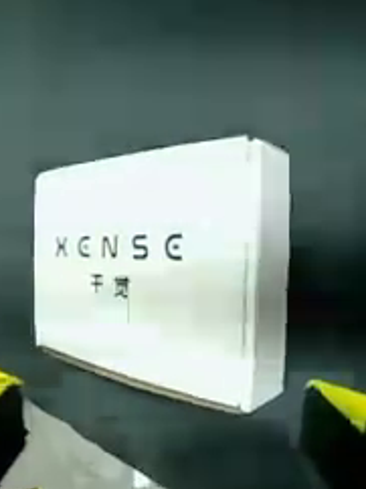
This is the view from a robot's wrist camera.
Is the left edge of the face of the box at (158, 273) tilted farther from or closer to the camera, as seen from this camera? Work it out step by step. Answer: Normal (right, down, forward): x=-0.62, y=0.01, z=-0.78
Result: Farther from the camera
